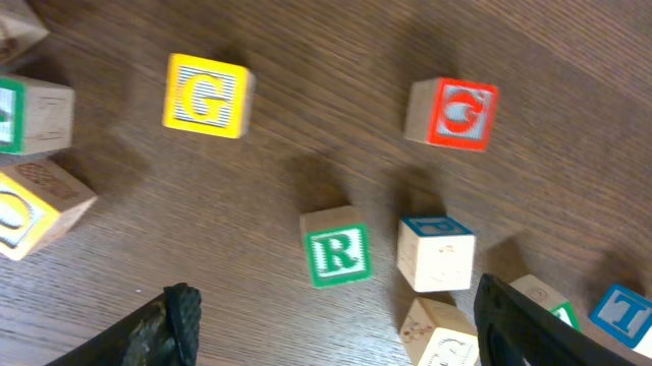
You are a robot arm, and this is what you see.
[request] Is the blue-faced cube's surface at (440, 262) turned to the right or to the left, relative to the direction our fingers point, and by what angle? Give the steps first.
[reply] Normal (right, down, forward): [0.11, 0.21, -0.97]
Fingers: [0.01, -0.44, 0.90]
Result: 7° to the right
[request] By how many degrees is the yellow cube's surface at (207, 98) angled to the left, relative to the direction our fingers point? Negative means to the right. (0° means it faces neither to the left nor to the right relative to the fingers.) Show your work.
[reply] Normal (right, down, forward): [0.12, 0.22, -0.97]
Fingers: [0.01, -0.44, 0.90]
Result: -7
